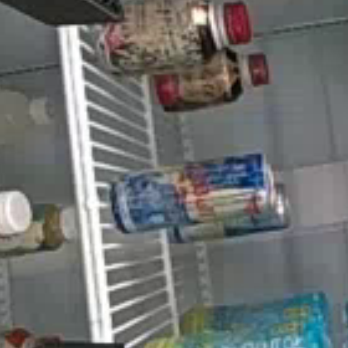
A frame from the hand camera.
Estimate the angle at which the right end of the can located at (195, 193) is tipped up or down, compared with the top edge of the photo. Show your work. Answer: Ends: right (273, 181); left (111, 207)
Result: up by 9 degrees
